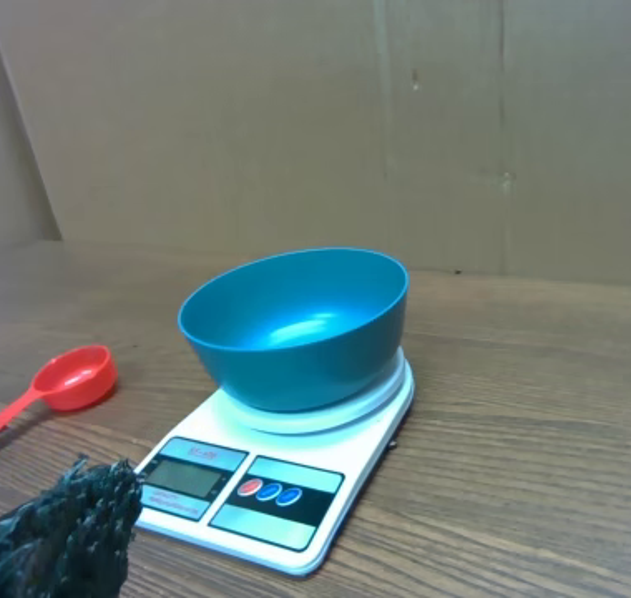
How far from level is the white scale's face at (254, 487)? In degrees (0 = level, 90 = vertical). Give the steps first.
Normal (right, down, forward): [-0.21, -0.84, -0.50]
Up: [-0.16, -0.90, -0.40]
Result: 7 deg
